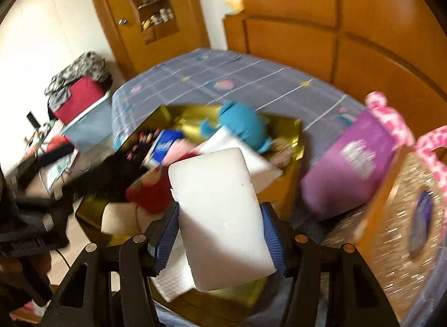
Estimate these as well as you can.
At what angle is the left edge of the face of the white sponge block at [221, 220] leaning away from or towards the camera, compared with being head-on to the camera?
Away from the camera by 1 degree
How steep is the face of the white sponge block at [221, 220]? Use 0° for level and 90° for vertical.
21 degrees
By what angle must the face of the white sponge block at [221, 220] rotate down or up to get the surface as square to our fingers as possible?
Turn it down by 35 degrees
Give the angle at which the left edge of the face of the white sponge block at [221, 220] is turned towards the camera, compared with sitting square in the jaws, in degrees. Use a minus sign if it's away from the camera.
-2
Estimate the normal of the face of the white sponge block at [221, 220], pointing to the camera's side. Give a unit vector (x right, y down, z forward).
x=-0.01, y=-0.33, z=-0.95
